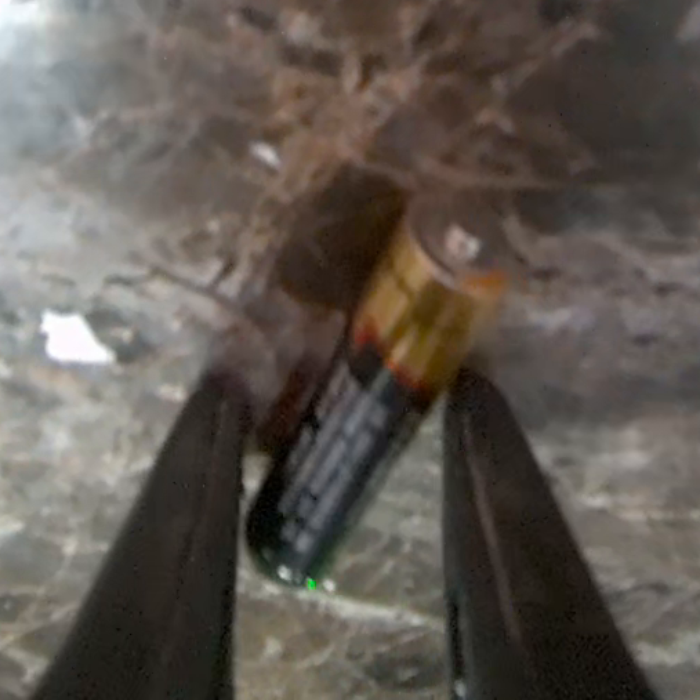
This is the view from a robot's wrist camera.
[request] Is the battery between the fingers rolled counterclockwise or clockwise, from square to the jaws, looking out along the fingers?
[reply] Clockwise
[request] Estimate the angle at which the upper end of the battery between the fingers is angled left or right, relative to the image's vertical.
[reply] Right by 31 degrees
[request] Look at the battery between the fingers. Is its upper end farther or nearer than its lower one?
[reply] Nearer
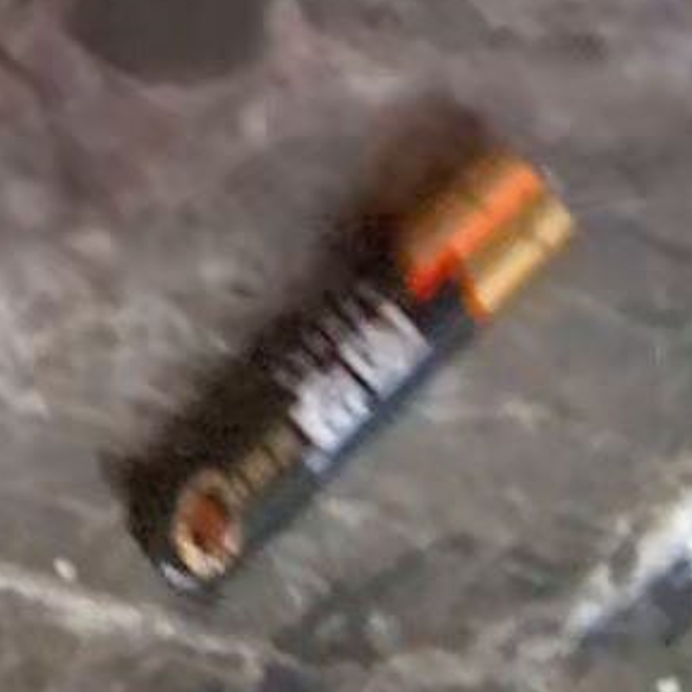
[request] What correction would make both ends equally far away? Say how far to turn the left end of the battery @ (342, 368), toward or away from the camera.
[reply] Turn it toward the camera by 5 degrees
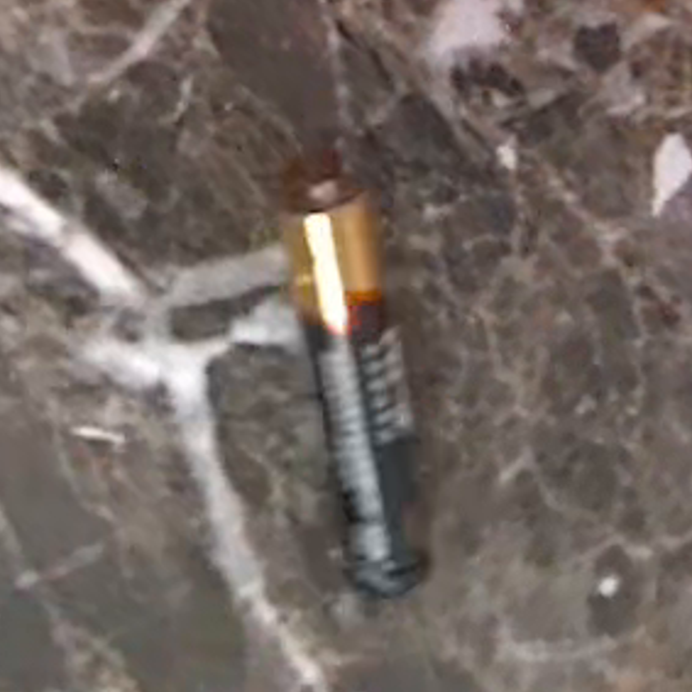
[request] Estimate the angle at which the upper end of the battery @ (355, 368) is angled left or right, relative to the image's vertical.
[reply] Left by 11 degrees
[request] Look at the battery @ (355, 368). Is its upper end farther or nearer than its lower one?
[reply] Nearer
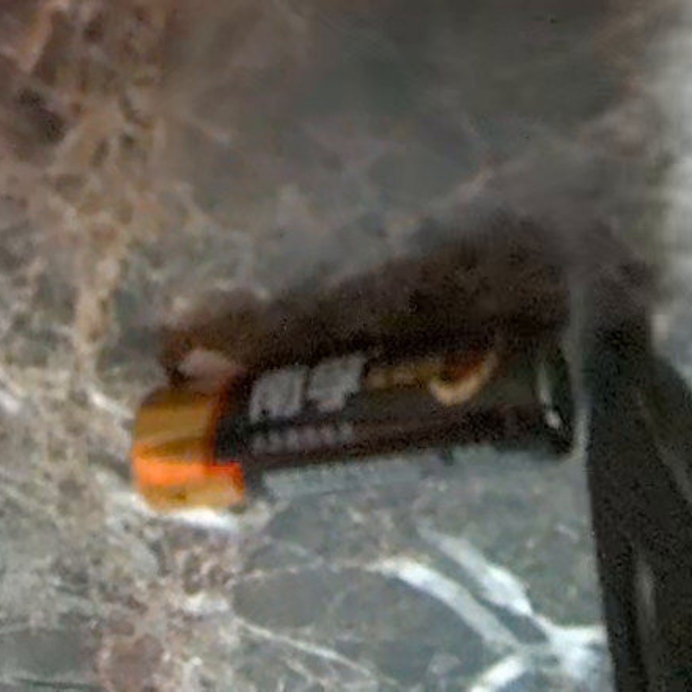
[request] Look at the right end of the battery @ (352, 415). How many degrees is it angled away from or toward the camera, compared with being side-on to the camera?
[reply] Toward the camera by 27 degrees
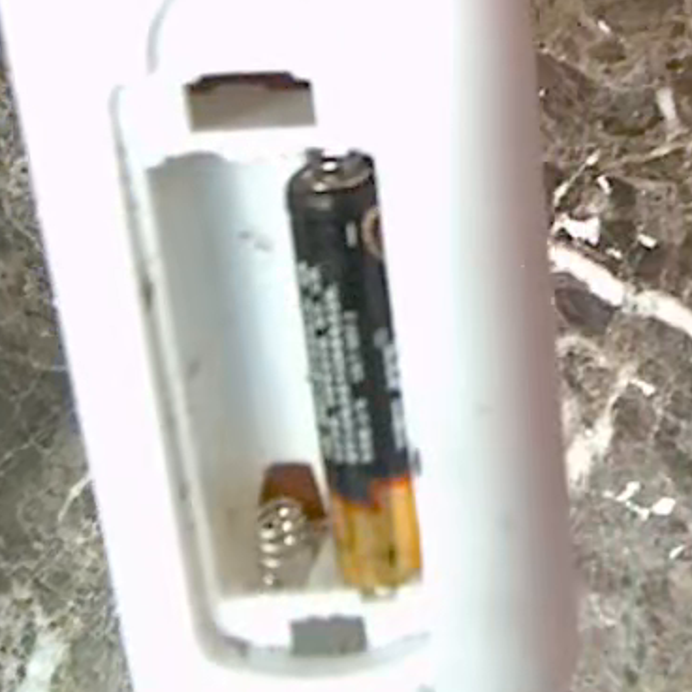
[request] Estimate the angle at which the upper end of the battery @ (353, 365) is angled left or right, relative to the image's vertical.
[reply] Left by 8 degrees
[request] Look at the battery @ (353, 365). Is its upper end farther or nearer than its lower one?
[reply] Nearer
